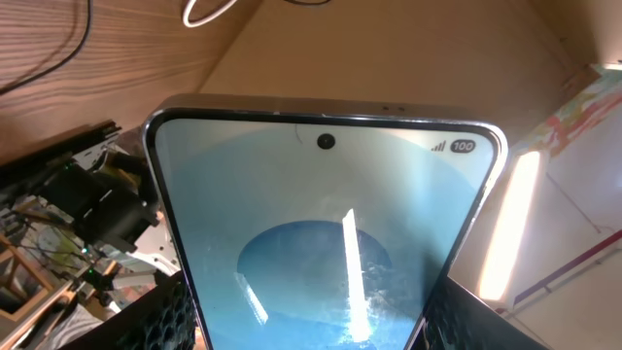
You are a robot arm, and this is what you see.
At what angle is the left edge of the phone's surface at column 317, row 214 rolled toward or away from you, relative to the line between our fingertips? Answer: 1 degree away from me.
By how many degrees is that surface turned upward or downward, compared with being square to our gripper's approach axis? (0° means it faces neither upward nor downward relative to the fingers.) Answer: 7 degrees downward.
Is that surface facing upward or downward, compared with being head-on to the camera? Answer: Downward.
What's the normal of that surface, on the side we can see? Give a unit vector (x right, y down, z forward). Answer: x=-0.02, y=0.54, z=-0.84
